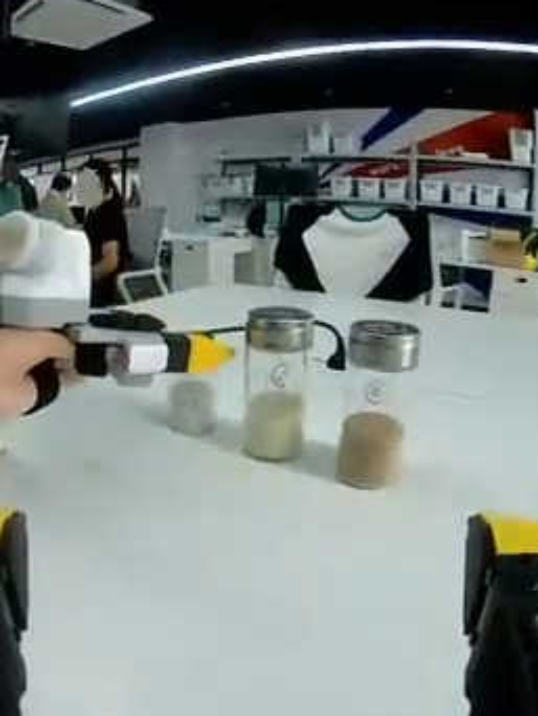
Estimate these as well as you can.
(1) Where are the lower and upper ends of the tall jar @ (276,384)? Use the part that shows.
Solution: (272,461) and (279,307)
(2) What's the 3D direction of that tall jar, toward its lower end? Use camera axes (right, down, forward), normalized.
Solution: x=-0.03, y=0.95, z=0.31
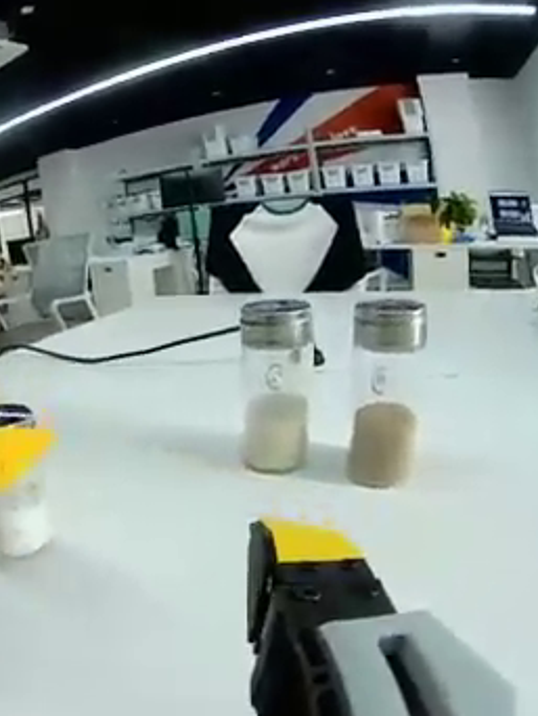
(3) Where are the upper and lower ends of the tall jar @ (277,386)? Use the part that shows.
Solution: (275,301) and (274,471)
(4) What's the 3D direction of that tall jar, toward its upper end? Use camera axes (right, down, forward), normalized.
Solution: x=-0.02, y=-0.96, z=-0.29
